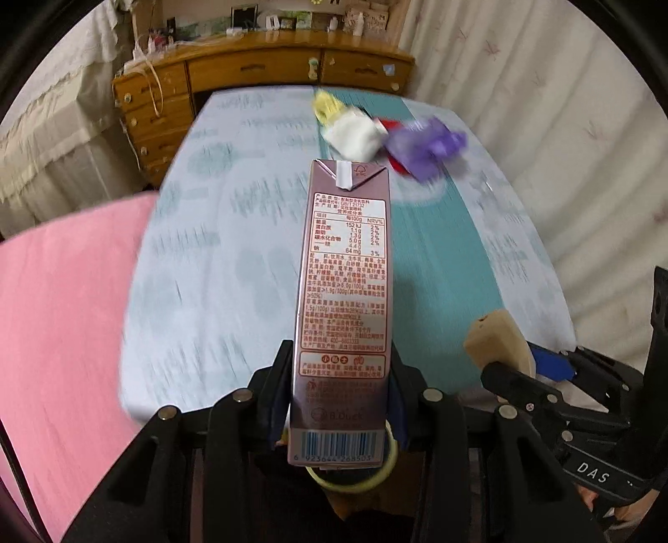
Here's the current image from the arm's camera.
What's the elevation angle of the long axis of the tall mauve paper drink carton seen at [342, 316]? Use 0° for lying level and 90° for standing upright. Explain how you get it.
Ends: upper [349, 160]; lower [332, 469]
Axis, lower to upper (right, down, forward): (0.06, -0.96, 0.28)
Up: (0.14, -0.47, -0.87)
Result: 13°

